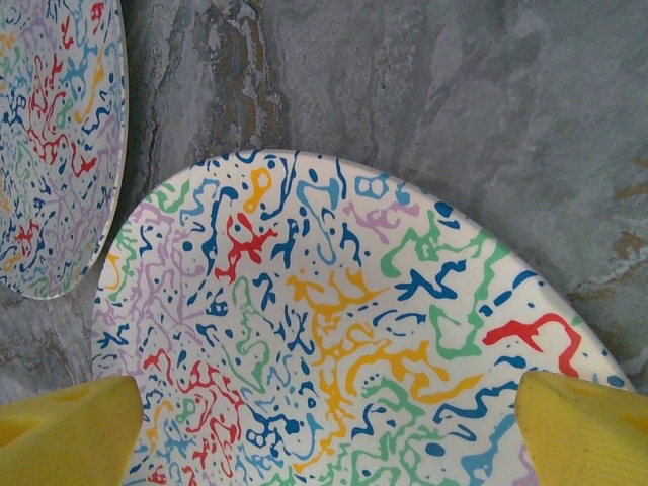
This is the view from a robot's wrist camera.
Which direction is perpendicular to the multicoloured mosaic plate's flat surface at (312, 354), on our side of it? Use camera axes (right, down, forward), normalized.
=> [-0.52, 0.19, -0.83]
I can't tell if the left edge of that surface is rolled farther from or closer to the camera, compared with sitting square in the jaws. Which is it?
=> Farther from the camera
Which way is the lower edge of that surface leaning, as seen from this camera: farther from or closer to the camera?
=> Farther from the camera
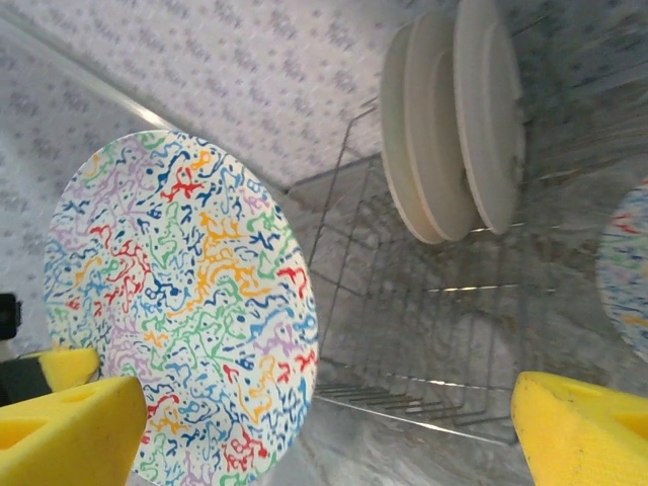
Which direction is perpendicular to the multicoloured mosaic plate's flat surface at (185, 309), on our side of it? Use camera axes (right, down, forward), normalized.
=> [-0.43, 0.10, -0.90]
